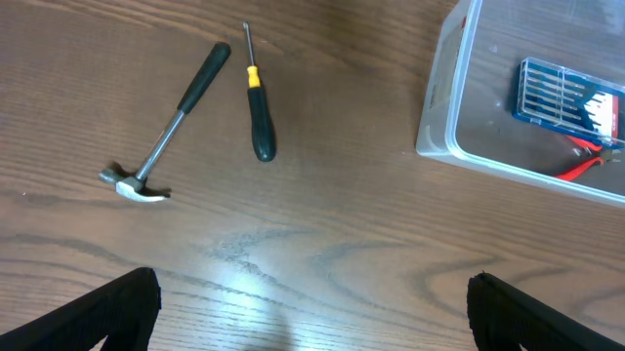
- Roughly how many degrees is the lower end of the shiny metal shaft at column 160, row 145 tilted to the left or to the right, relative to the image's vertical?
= Left by 33 degrees
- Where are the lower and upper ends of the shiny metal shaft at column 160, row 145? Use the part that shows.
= column 138, row 180 and column 182, row 111
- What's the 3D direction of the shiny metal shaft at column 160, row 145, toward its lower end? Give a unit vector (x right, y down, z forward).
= [-0.51, 0.86, -0.09]
